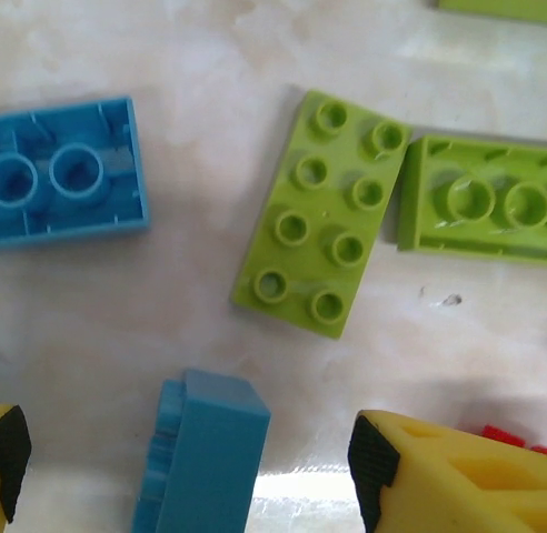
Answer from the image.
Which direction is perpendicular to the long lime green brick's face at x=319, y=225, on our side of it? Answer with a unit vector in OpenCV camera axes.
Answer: (0.19, -0.05, -0.98)
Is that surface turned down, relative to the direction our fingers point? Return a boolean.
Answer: False
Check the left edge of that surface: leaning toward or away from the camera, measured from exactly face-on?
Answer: Toward
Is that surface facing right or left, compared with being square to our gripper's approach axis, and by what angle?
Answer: 1° left
